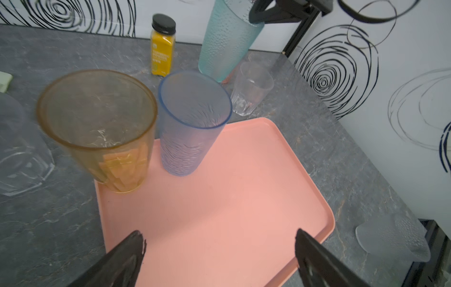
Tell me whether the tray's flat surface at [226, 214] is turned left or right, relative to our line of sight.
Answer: Right.
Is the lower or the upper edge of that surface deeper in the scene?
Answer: Upper.
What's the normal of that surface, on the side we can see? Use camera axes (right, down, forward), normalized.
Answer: (0.36, -0.52, -0.77)
